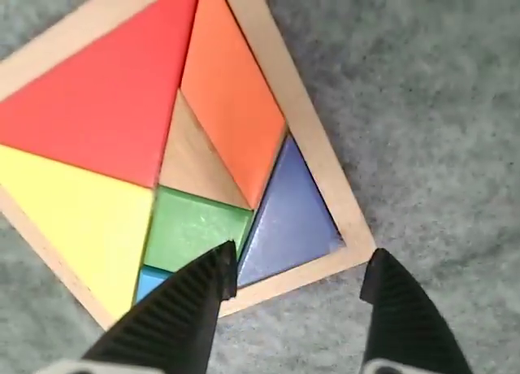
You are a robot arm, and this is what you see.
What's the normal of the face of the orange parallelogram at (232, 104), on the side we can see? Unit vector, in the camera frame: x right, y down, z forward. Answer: [-0.05, 0.42, -0.90]
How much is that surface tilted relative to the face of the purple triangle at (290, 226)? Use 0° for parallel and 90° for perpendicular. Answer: 4 deg
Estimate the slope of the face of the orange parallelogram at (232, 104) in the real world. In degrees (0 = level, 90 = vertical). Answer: 3 deg
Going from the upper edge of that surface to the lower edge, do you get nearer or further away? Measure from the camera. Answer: further away
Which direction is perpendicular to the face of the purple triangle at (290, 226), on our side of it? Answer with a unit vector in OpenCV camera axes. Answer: [-0.11, 0.43, -0.90]
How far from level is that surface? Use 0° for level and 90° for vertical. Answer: 1 deg
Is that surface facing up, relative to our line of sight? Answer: no
